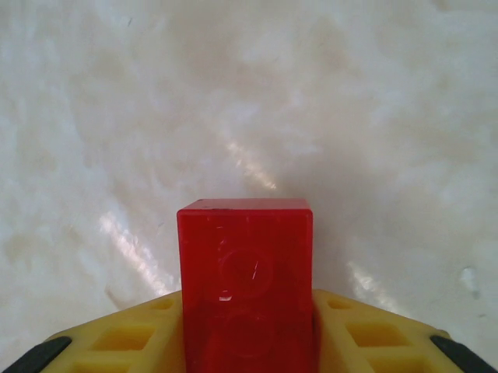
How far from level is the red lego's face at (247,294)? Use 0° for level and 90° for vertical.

9 deg

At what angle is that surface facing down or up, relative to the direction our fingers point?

Up by 22 deg

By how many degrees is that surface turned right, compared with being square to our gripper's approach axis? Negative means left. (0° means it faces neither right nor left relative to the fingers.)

-2

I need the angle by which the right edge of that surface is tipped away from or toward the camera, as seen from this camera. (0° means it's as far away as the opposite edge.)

Toward the camera by 2 deg

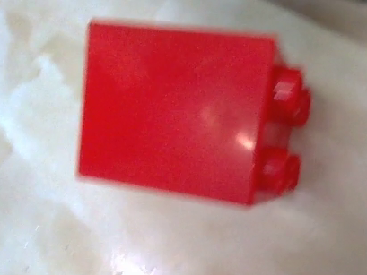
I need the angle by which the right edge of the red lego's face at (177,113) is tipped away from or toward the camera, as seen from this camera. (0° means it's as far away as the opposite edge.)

Toward the camera by 27 deg

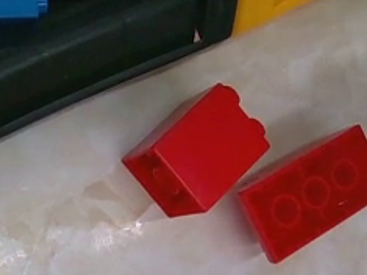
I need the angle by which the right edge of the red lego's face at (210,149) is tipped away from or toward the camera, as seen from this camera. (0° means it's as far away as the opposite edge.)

Away from the camera by 28 deg

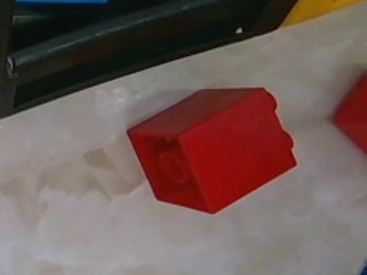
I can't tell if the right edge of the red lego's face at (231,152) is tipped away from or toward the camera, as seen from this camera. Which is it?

Away from the camera

